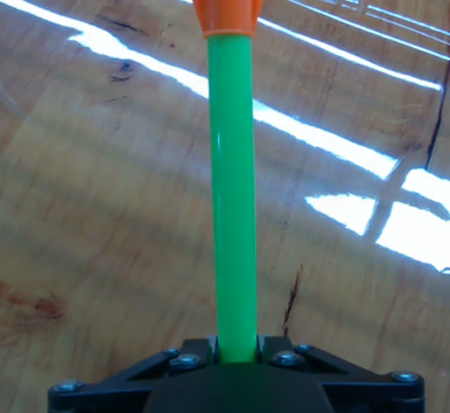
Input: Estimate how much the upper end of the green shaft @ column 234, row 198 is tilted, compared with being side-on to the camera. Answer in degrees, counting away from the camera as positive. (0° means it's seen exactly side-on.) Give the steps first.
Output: Ends: upper column 229, row 34; lower column 238, row 362
Axis, lower to upper (right, down, forward): (-0.03, -0.99, -0.10)
Result: -5
